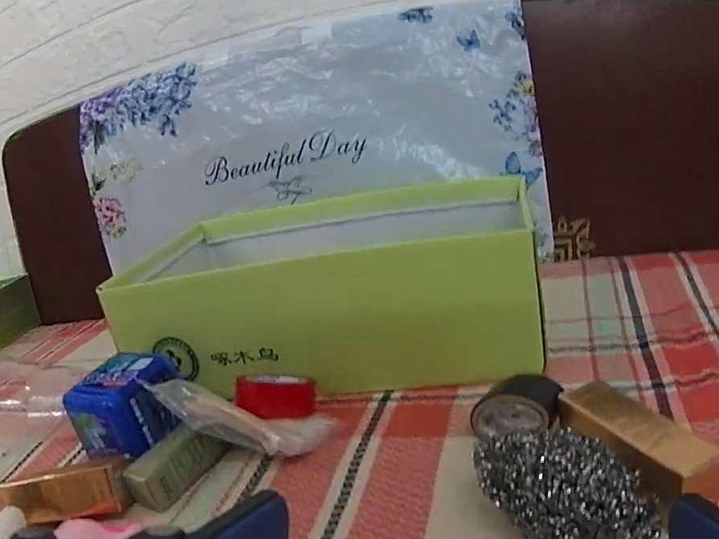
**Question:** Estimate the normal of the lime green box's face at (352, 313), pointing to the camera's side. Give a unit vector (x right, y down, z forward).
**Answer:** x=-0.21, y=0.35, z=-0.91

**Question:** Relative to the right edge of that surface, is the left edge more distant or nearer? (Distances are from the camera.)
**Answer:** More distant

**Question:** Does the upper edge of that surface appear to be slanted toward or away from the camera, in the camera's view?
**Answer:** Toward the camera

